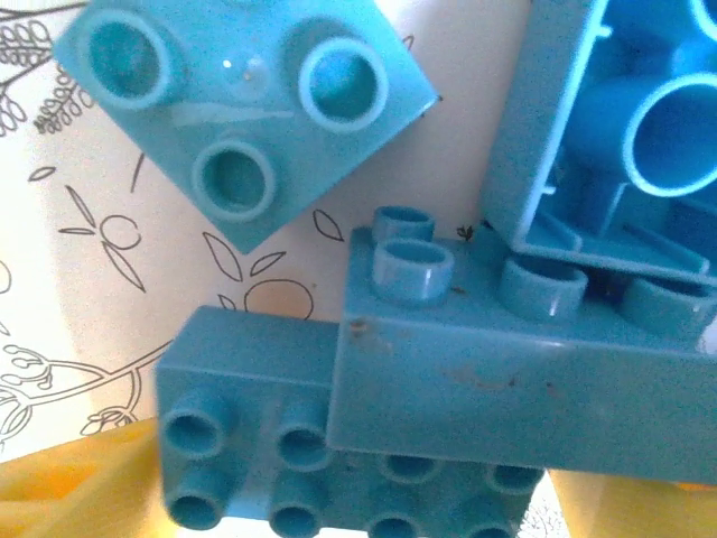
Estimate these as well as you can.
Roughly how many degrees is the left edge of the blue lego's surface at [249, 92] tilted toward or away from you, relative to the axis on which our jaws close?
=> 1° away
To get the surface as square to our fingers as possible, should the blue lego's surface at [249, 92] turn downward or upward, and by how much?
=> Turn it 3° down
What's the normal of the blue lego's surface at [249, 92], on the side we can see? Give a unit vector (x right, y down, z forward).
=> (-0.03, 0.38, -0.92)
